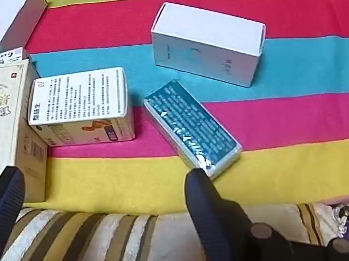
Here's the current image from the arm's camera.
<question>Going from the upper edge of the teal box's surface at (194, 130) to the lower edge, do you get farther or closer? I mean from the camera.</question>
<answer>closer</answer>
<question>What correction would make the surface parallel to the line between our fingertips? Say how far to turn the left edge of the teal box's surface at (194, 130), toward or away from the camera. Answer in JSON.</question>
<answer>{"turn": "toward", "degrees": 14}</answer>
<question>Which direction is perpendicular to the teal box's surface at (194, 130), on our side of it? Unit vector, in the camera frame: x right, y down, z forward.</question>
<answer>[-0.03, -0.36, -0.93]</answer>
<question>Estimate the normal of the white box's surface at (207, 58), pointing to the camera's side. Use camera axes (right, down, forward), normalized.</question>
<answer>[-0.31, 0.85, -0.43]</answer>
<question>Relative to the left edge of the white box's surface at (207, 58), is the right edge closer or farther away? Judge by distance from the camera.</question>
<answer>closer</answer>
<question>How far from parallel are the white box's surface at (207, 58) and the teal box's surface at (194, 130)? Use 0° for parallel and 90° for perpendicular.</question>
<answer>84 deg</answer>
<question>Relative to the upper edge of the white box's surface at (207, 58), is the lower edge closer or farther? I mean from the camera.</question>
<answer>farther</answer>
